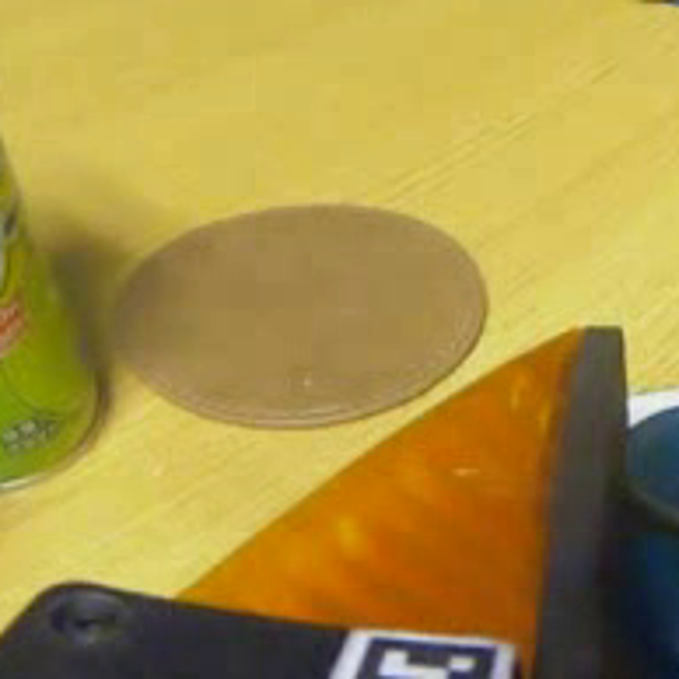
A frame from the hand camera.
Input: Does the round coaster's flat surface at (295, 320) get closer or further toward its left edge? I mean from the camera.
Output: further
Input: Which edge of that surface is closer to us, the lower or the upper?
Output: lower
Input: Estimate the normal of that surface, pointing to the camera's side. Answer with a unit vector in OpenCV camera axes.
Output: x=-0.16, y=-0.74, z=-0.65
